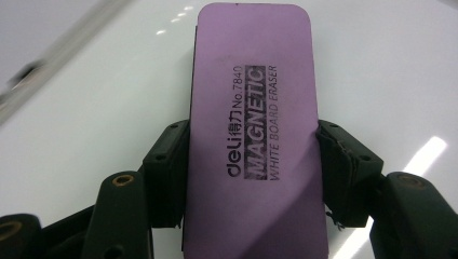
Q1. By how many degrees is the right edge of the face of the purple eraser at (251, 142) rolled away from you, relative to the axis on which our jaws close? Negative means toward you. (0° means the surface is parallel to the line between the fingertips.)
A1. 1

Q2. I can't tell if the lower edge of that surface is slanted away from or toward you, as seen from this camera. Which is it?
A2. toward me

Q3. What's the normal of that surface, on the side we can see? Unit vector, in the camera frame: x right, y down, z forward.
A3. x=0.02, y=-0.23, z=-0.97

